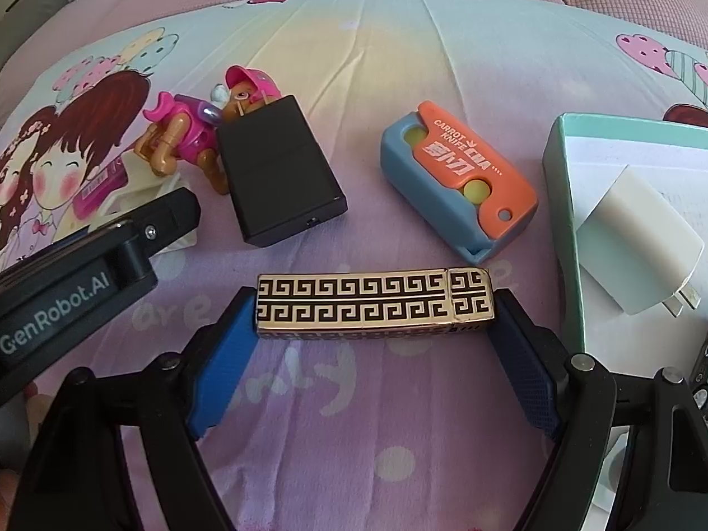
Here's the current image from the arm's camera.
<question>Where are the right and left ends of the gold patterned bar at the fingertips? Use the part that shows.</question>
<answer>(493, 297) and (256, 306)</answer>
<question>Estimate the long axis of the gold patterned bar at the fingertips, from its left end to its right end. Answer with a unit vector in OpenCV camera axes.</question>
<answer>(1.00, -0.03, -0.07)</answer>
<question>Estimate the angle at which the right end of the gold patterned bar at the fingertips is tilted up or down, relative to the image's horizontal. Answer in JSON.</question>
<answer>{"direction": "up", "degrees": 2}</answer>
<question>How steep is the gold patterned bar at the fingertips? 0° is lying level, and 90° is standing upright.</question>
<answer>6 degrees</answer>
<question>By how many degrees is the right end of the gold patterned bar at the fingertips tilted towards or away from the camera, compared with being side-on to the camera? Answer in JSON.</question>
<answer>{"direction": "towards", "degrees": 1}</answer>
